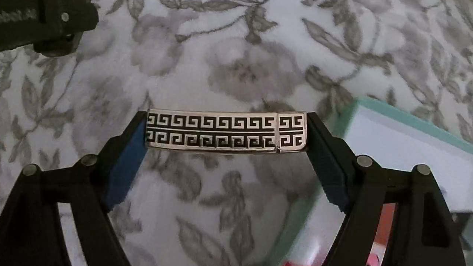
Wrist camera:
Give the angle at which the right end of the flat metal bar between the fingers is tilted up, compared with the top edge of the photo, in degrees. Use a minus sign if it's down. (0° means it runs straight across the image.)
-1
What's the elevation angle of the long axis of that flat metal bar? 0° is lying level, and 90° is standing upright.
1°
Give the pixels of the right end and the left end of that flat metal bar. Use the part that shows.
(308, 131) and (145, 128)
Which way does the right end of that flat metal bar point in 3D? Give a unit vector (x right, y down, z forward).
(1.00, 0.02, 0.03)
